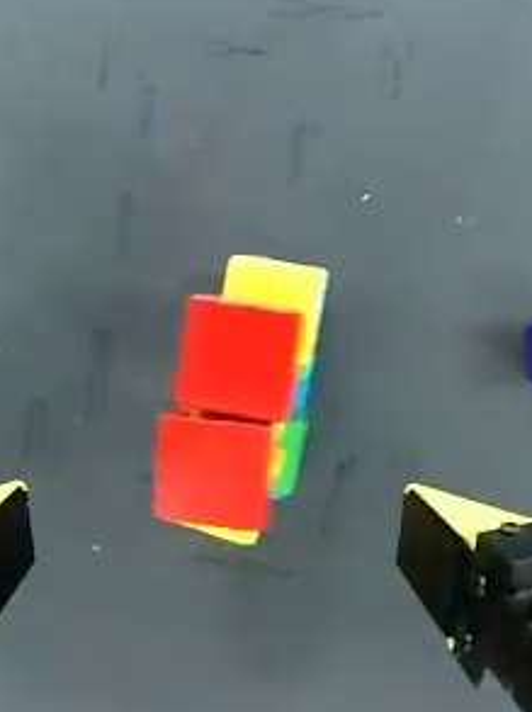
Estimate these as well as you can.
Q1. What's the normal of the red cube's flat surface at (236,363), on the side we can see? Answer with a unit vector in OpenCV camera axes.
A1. x=-0.07, y=0.06, z=-1.00

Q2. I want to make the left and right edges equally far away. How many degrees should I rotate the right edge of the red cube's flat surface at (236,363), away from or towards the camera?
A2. turn it away from the camera by 7°

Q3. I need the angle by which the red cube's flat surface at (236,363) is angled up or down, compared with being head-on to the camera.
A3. down by 4°

